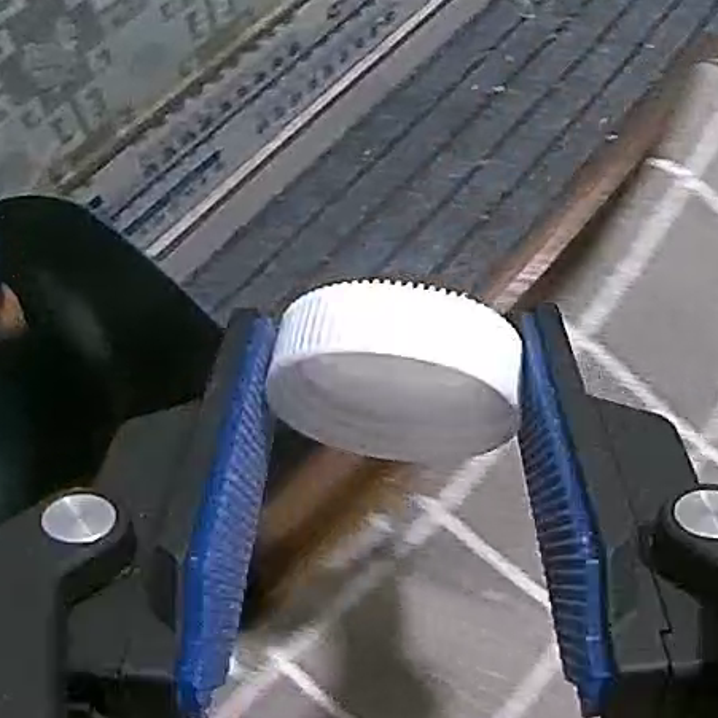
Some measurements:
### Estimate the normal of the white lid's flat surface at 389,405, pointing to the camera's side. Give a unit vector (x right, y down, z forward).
(-0.17, 0.79, -0.59)

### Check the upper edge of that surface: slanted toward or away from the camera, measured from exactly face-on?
Toward the camera.

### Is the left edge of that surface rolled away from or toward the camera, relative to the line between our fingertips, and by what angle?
Away from the camera by 9°.

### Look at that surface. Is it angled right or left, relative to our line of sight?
Left.

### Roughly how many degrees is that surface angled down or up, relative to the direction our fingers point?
Down by 22°.

